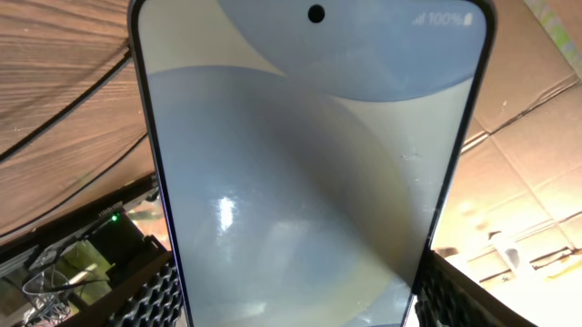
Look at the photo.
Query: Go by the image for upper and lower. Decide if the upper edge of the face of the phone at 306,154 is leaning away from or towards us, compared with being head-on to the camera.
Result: towards
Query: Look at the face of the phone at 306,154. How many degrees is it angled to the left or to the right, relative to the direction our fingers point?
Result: 0 degrees
